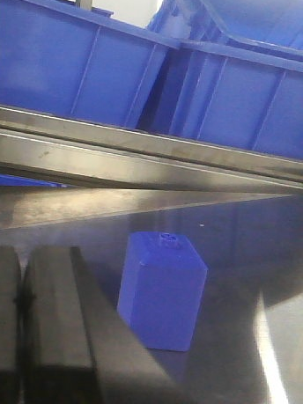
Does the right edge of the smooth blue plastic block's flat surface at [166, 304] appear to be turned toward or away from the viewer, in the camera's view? away
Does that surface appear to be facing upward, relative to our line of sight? no
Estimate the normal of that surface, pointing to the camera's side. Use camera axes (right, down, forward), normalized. (0.22, 0.34, -0.92)
